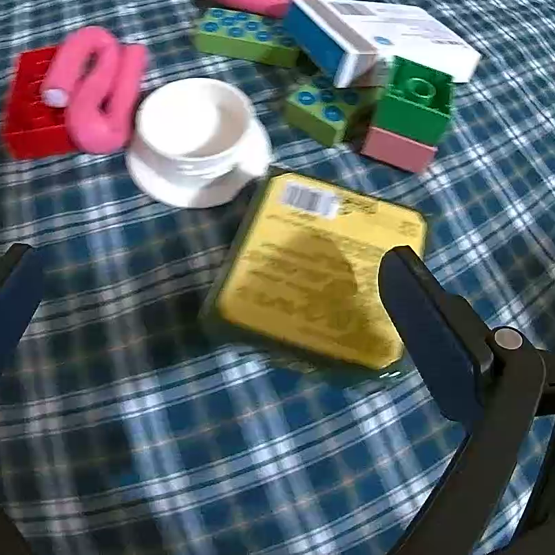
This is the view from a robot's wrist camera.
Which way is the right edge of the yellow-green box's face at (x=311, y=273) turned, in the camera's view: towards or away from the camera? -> Away.
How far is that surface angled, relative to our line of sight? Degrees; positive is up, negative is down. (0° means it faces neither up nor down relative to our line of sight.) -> 22
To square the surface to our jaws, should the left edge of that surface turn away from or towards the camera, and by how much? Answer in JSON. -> {"turn": "towards", "degrees": 3}
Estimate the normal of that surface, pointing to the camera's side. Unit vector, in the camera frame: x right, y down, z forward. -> (0.09, -0.36, -0.93)
